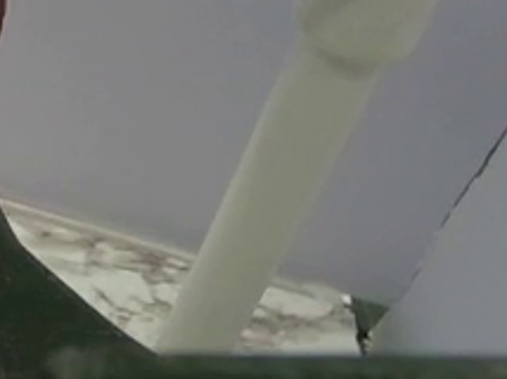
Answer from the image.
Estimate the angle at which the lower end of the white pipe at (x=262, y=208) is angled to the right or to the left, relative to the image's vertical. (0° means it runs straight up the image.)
left by 26°
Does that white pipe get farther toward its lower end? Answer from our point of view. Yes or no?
yes
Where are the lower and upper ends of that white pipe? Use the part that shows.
(x=186, y=362) and (x=339, y=53)
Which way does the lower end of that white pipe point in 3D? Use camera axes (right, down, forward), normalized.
(-0.35, 0.73, 0.58)
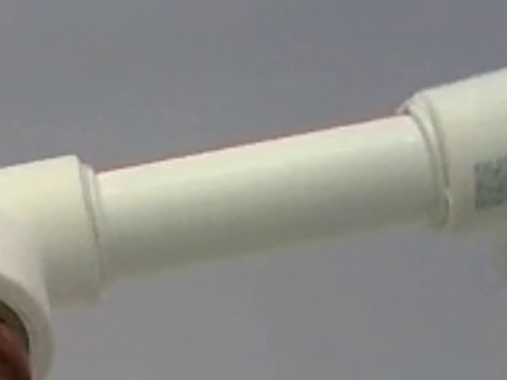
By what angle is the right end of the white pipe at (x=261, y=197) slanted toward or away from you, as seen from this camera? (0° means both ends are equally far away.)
away by 11°
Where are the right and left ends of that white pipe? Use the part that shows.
(x=436, y=159) and (x=100, y=233)
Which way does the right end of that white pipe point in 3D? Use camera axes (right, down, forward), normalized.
(0.97, -0.19, 0.18)
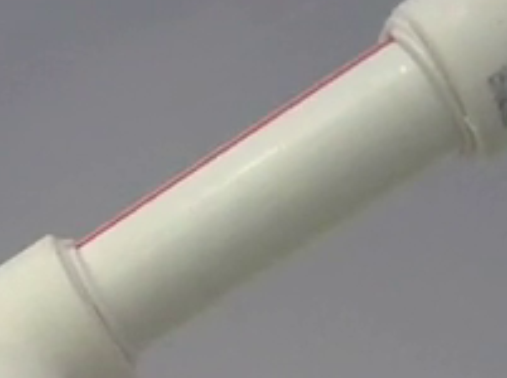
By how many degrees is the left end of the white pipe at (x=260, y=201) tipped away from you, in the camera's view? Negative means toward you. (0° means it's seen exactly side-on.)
-7
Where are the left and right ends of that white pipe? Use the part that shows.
(x=101, y=307) and (x=436, y=83)
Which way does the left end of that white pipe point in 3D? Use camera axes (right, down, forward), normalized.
(-0.84, 0.53, -0.12)
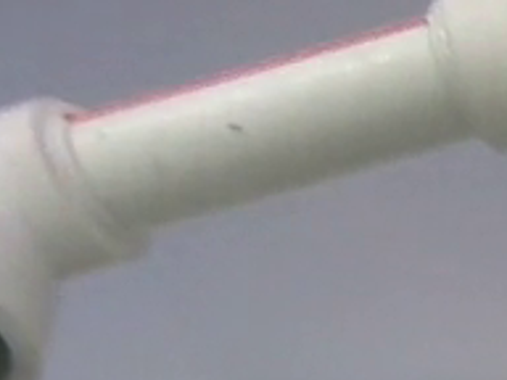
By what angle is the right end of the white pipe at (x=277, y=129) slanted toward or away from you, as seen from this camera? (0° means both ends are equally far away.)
toward by 13°
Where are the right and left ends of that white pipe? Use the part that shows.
(x=452, y=78) and (x=87, y=184)
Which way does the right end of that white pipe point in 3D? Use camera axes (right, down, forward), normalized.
(0.90, -0.35, -0.26)
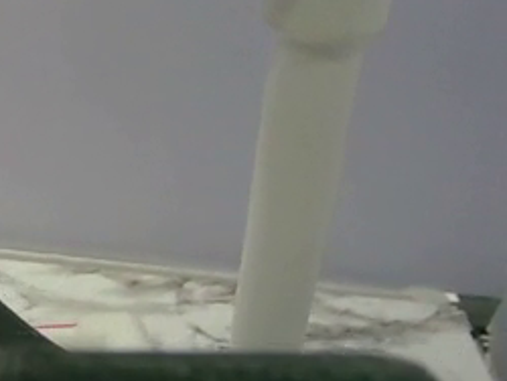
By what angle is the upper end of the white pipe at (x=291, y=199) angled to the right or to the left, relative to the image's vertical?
right by 10°
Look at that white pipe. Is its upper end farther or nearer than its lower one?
nearer
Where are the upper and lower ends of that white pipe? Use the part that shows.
(x=319, y=45) and (x=262, y=354)
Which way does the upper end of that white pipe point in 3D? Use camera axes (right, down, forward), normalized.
(0.13, -0.82, -0.56)
